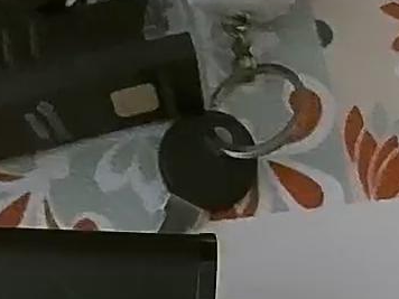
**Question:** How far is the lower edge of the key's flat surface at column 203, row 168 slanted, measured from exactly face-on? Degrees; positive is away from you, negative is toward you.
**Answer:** -7

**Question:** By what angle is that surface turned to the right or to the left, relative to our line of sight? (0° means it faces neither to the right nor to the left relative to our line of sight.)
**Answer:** 2° right

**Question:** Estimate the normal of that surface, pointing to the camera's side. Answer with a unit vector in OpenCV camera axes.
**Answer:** (0.04, -0.15, -0.99)

